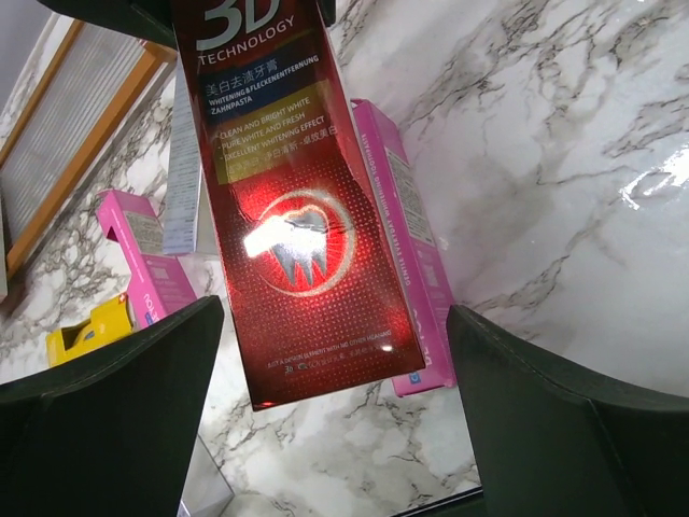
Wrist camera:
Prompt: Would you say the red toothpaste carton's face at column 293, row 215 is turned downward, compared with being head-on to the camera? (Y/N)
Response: N

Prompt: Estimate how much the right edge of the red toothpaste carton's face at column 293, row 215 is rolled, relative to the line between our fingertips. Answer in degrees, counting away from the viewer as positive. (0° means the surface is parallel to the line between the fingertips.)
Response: -11

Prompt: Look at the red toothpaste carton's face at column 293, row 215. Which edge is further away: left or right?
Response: Left

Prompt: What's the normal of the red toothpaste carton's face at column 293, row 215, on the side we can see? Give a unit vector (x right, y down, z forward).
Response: [-0.21, -0.16, -0.96]

